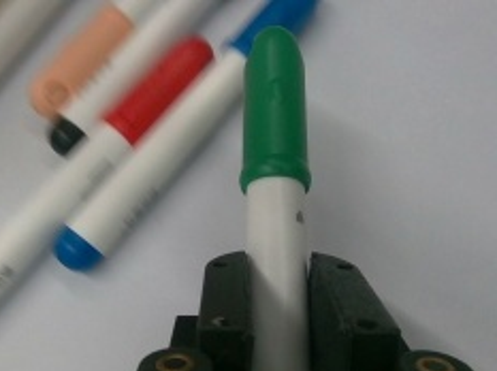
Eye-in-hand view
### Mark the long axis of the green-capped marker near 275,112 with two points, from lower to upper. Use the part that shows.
274,191 and 276,26

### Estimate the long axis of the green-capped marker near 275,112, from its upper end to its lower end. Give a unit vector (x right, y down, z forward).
[-0.03, 0.88, -0.47]

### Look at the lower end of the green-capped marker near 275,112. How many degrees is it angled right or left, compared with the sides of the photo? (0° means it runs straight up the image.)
left by 1 degree

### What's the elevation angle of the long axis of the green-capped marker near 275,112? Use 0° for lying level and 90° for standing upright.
0 degrees

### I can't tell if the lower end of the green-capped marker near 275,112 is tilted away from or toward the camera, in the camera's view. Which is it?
toward the camera

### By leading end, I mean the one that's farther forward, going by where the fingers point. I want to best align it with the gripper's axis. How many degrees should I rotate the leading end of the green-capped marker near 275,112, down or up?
turn it down by 53 degrees

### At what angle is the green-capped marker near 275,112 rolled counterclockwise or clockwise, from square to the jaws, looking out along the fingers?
clockwise by 3 degrees

